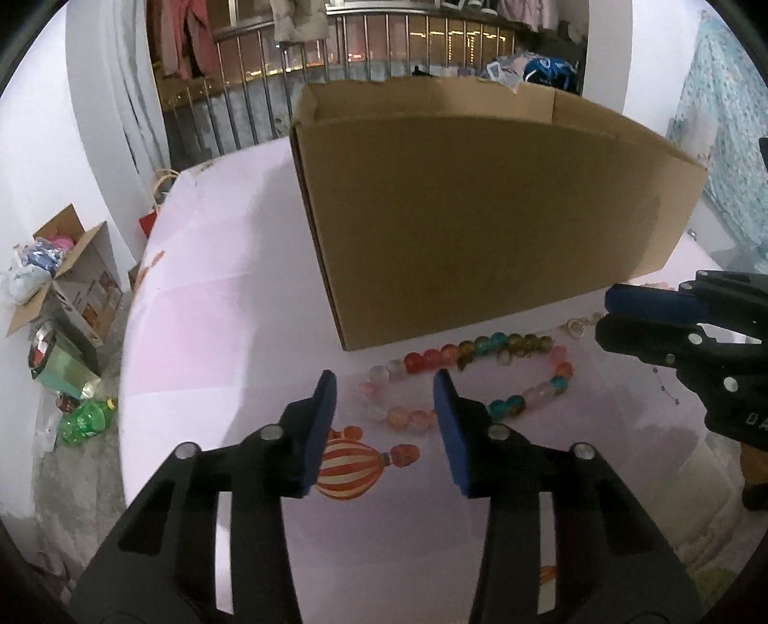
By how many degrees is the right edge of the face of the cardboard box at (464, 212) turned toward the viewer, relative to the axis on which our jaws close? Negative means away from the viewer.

-12

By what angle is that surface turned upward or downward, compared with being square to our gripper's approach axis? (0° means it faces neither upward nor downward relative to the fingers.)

Downward by 35°

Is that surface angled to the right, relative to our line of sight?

Yes

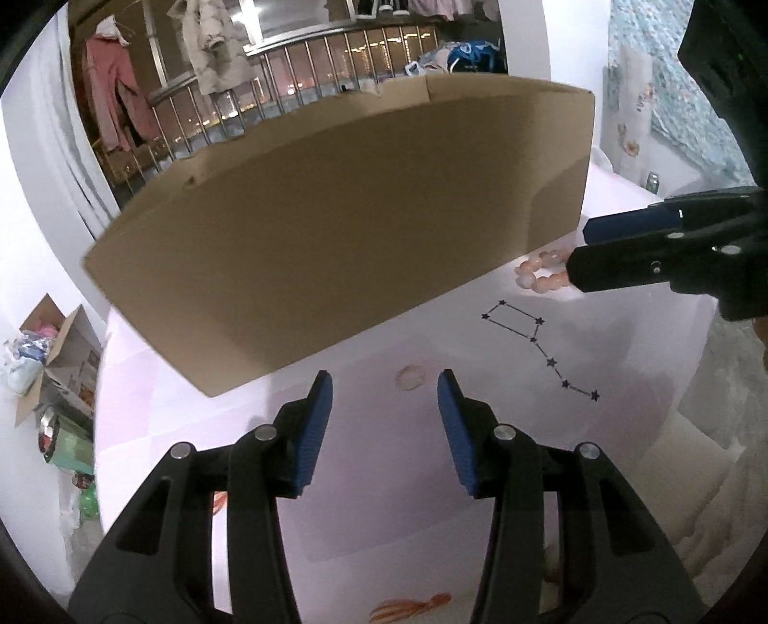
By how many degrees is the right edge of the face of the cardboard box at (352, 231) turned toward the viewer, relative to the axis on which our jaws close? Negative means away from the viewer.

-23

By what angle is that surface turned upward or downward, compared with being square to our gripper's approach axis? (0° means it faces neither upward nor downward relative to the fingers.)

Downward by 29°

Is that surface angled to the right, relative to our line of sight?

Yes

